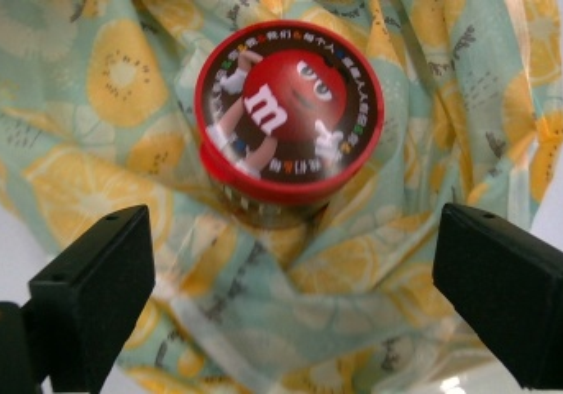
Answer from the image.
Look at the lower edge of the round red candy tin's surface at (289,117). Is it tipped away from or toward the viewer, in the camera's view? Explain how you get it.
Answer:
Normal (right, down, forward): x=0.10, y=-0.24, z=-0.96
Result: Toward the viewer.
